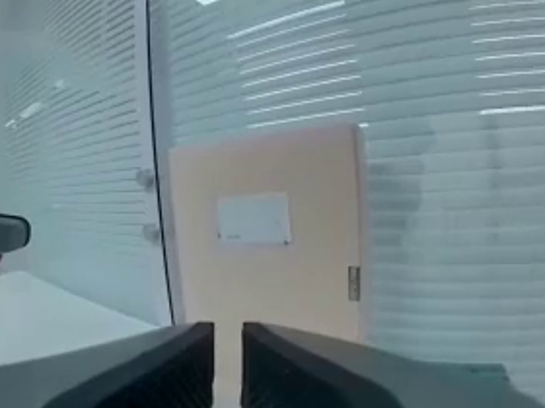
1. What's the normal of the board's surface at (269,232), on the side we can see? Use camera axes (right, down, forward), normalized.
(-0.39, 0.14, -0.91)
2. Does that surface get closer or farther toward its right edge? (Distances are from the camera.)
Closer.
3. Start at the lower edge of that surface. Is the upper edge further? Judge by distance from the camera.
Nope.
